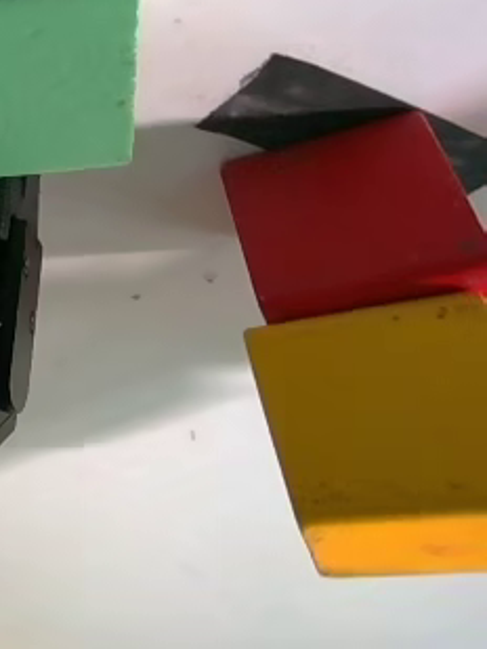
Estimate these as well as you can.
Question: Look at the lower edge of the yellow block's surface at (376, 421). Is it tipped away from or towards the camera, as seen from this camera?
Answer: Towards the camera

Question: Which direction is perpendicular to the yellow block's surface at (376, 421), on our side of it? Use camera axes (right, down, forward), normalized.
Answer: x=-0.17, y=-0.26, z=-0.95

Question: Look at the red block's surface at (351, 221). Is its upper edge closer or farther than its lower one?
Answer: Farther

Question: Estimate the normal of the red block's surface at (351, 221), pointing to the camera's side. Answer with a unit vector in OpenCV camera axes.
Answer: x=-0.24, y=-0.44, z=-0.87

